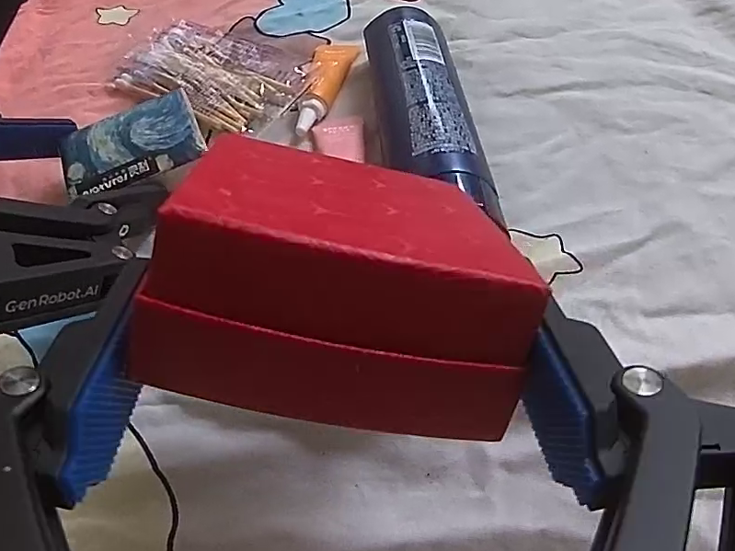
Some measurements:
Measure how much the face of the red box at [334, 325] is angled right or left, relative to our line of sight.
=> 2° right.
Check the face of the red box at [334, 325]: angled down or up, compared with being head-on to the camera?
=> Down.
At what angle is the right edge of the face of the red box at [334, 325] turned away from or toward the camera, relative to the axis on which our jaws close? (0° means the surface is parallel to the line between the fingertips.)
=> 1° away.
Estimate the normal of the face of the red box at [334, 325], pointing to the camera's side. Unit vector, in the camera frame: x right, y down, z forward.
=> [0.09, 0.38, -0.92]
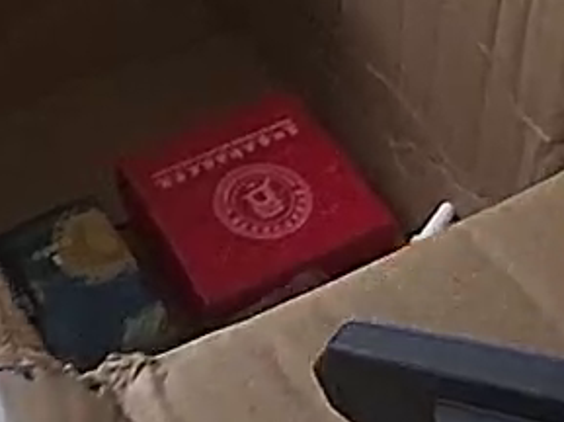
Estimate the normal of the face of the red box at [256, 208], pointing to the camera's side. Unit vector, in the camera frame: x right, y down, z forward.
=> [0.01, -0.65, -0.76]
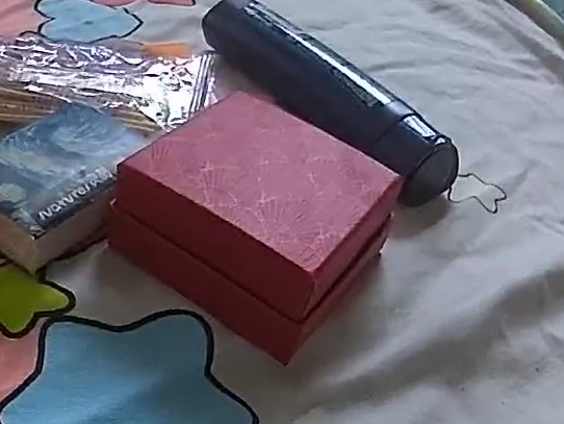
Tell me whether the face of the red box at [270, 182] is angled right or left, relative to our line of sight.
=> Right.
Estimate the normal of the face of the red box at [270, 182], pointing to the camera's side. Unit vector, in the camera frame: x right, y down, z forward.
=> [0.22, -0.75, -0.62]
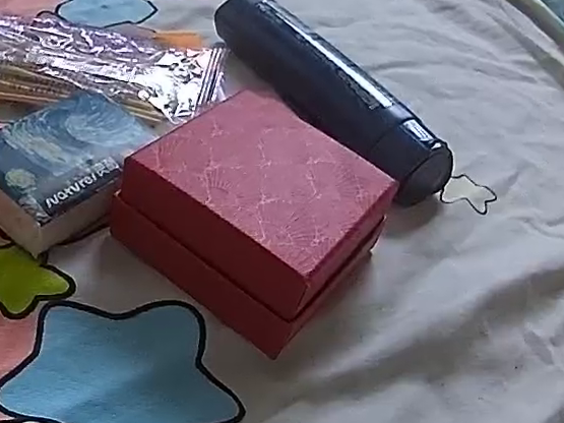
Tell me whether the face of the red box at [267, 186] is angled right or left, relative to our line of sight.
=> Right.
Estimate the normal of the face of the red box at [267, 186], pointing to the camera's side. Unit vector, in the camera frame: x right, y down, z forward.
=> [0.28, -0.72, -0.64]
